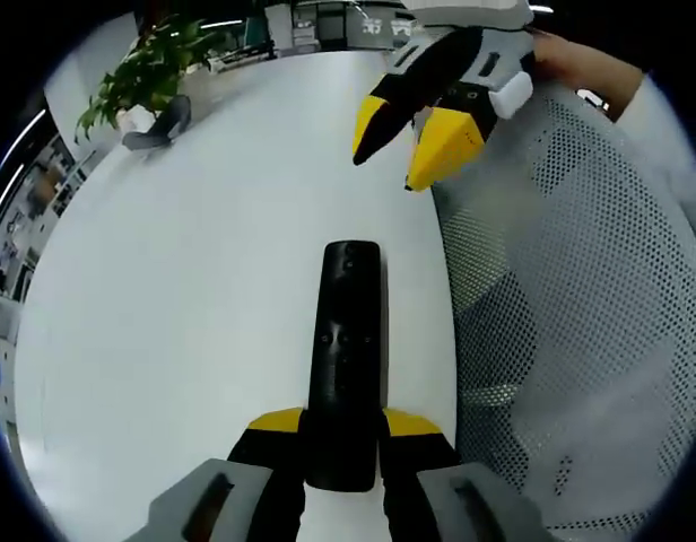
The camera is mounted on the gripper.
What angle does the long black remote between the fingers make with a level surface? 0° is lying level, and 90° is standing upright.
0°.
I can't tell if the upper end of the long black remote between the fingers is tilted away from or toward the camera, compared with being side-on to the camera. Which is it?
Away from the camera.
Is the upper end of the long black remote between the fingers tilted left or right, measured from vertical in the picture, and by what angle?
Right by 4°.
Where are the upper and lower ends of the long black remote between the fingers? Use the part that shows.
(355, 240) and (337, 491)
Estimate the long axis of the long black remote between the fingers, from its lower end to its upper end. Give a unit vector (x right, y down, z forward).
(0.07, -0.86, 0.51)
